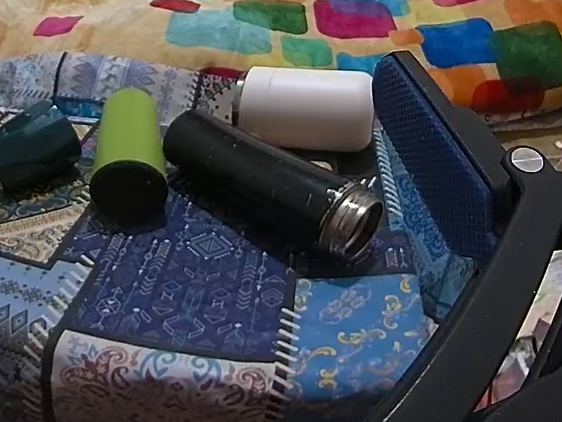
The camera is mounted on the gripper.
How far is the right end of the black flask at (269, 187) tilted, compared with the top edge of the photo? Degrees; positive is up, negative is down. -31
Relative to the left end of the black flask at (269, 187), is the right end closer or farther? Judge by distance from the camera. closer
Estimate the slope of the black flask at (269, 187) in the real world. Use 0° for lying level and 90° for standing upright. 4°
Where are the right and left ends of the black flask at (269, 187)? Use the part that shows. (369, 244) and (171, 123)
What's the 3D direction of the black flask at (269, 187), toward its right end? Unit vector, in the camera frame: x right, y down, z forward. (0.73, 0.50, -0.46)
